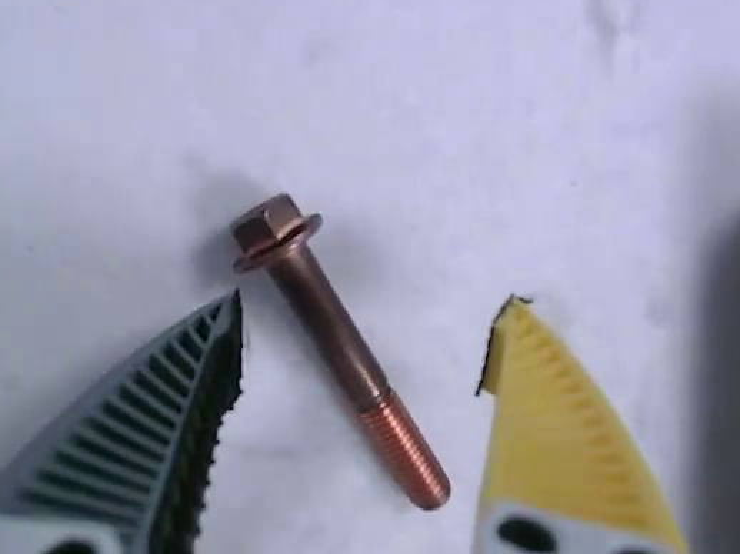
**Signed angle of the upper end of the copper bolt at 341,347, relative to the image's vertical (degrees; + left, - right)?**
31

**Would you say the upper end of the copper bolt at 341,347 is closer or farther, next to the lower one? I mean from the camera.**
closer

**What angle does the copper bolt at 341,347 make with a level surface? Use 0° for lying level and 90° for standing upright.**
4°

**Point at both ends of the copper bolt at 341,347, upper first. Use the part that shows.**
256,206 and 438,507

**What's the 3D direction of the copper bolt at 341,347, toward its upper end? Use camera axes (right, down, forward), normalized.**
[-0.49, -0.84, -0.25]

